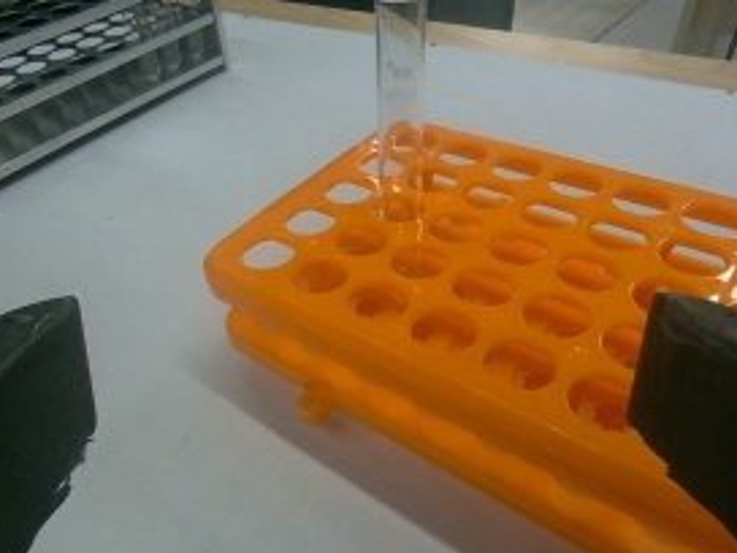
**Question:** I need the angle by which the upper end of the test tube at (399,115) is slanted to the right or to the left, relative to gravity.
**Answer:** right by 1 degree

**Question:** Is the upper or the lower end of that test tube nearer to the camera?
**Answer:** upper

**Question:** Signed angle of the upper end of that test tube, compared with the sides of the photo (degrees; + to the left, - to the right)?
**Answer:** 0

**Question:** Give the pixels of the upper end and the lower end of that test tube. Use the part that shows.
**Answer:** (399,0) and (399,218)

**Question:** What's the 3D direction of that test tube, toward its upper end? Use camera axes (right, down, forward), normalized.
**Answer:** x=-0.03, y=-0.77, z=-0.63

